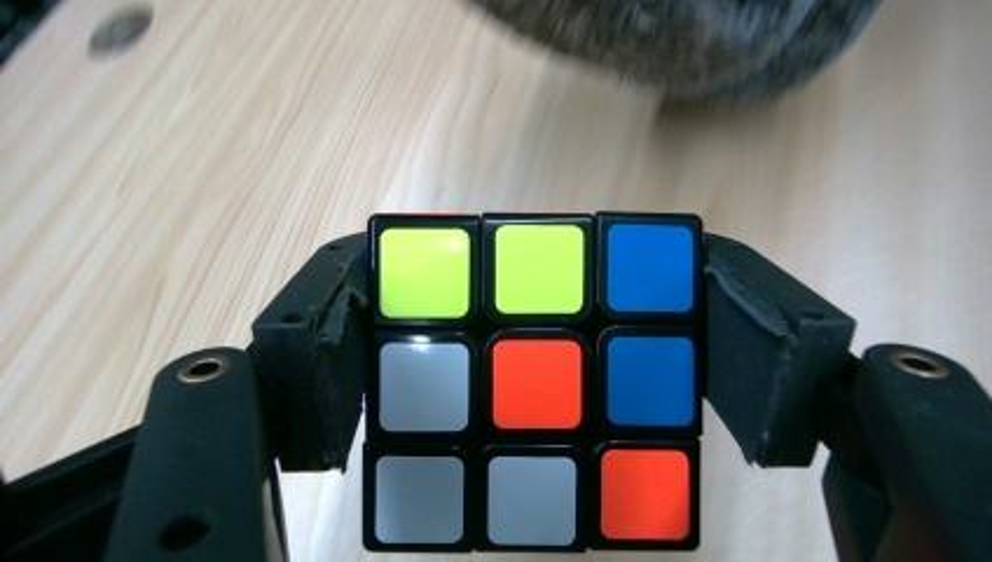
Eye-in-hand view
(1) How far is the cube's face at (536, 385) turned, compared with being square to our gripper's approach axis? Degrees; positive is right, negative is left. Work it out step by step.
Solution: Normal (right, down, forward): (-0.02, -0.06, -1.00)
Fingers: (0.00, -0.30, 0.95)
Result: -2
